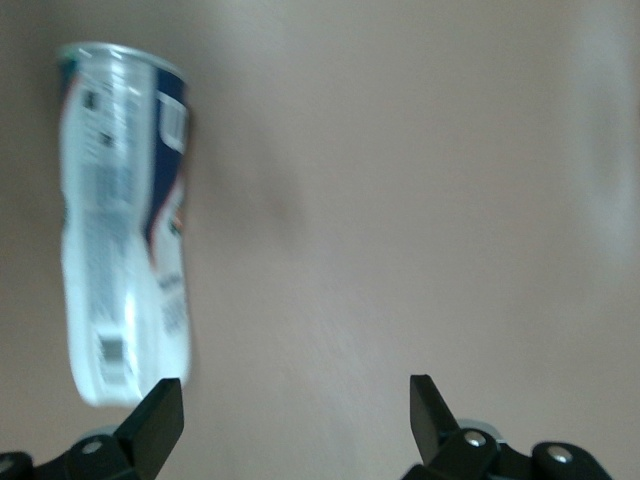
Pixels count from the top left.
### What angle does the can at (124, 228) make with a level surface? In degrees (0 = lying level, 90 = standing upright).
0°

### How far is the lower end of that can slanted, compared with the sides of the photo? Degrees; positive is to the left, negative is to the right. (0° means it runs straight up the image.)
-1

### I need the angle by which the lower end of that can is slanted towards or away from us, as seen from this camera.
Away by 3°

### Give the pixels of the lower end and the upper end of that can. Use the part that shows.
(129, 405) and (121, 46)

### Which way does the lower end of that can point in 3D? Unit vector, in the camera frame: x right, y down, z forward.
[-0.02, 1.00, 0.08]

